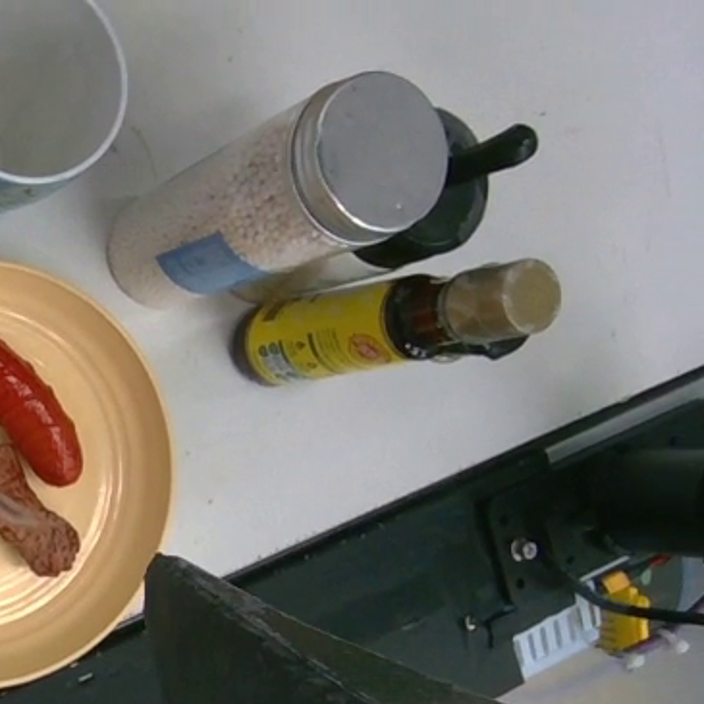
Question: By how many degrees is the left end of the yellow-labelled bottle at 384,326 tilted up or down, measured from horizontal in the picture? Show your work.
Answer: Ends: left 234,351; right 561,298
Result: Down by 9°.

